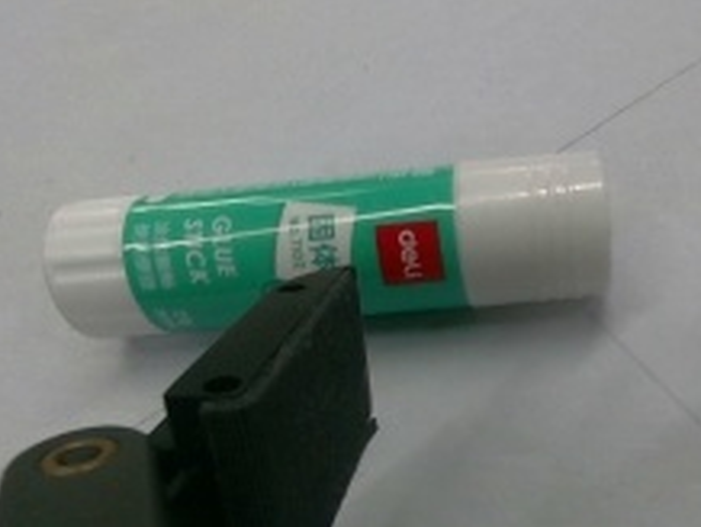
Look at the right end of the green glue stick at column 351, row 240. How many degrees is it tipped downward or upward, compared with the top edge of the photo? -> Up by 5 degrees
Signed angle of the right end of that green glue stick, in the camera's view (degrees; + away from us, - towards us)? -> -16
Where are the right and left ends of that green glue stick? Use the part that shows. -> column 608, row 218 and column 44, row 268
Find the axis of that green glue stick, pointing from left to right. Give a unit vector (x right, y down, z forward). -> x=0.96, y=-0.11, z=-0.25
